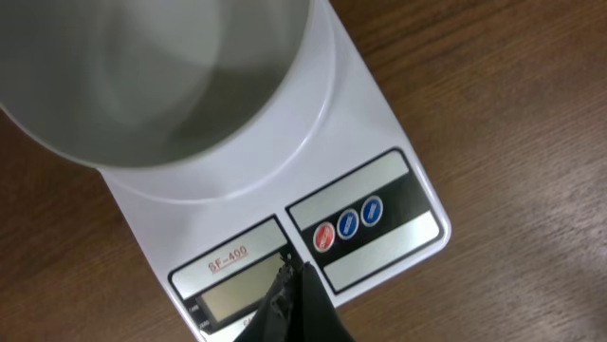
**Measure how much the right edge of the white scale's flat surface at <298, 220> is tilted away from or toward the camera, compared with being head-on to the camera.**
1 degree toward

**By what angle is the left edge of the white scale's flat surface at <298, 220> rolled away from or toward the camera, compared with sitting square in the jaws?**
0 degrees

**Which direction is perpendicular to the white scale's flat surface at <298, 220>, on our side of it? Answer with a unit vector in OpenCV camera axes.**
(0.00, 0.07, -1.00)

